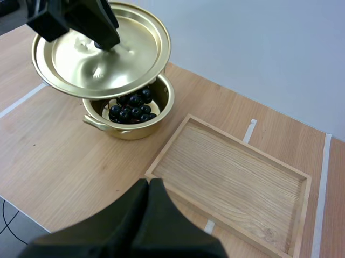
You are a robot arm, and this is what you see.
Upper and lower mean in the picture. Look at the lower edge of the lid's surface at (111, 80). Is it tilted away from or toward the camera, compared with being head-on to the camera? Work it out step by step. Normal (right, down, forward): [0.09, -0.40, -0.91]
Result: toward
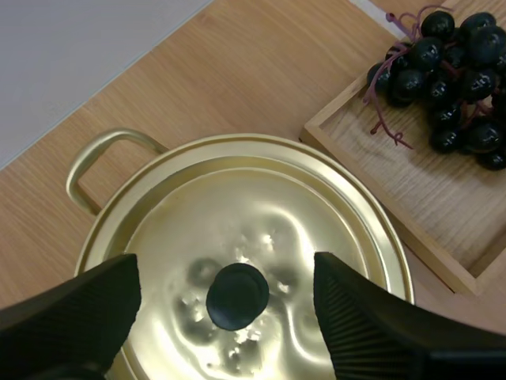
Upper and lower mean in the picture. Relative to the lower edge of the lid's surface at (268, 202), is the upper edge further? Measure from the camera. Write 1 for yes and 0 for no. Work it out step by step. Normal (right, down, forward): [-0.05, -0.26, -0.96]
Result: 1
